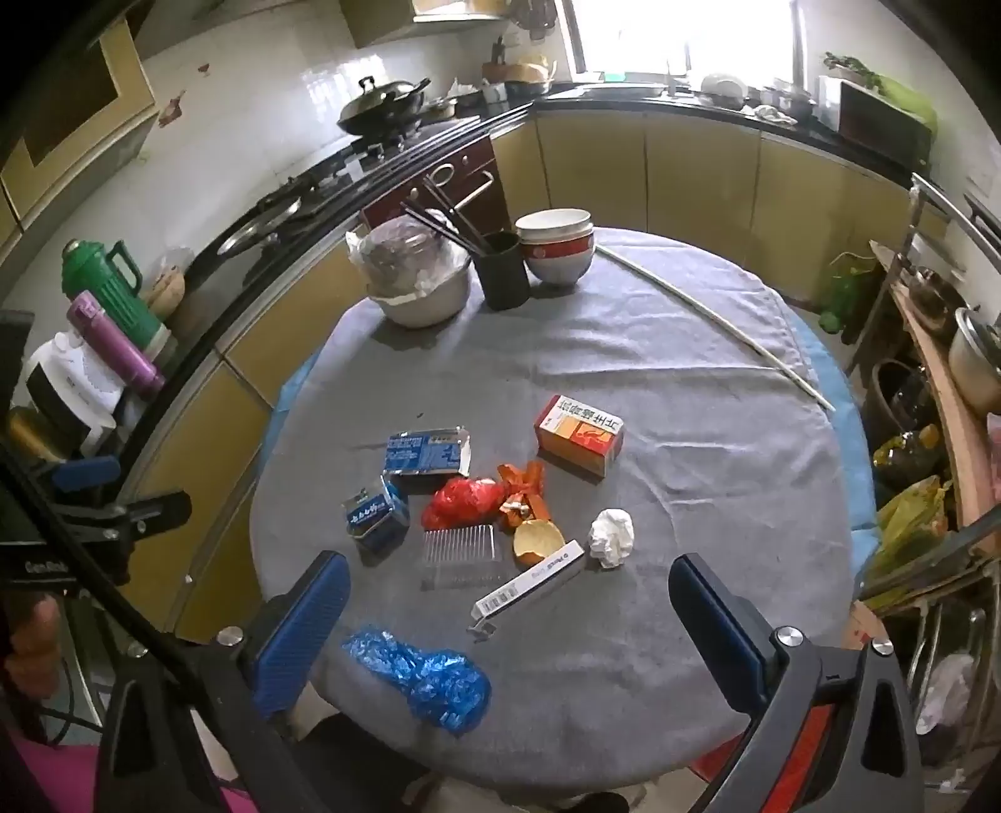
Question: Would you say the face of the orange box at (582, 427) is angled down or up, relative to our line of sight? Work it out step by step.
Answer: Normal (right, down, forward): x=-0.23, y=-0.61, z=-0.76
Result: Up

